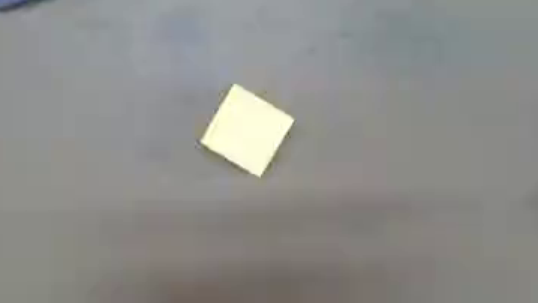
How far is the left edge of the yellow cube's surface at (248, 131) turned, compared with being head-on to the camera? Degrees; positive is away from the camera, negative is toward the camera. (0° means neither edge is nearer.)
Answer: -2
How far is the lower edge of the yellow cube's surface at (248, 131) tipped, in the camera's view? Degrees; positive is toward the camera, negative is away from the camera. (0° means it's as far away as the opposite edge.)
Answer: -4
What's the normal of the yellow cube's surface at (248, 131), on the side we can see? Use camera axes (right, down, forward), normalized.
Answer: x=0.07, y=0.11, z=-0.99
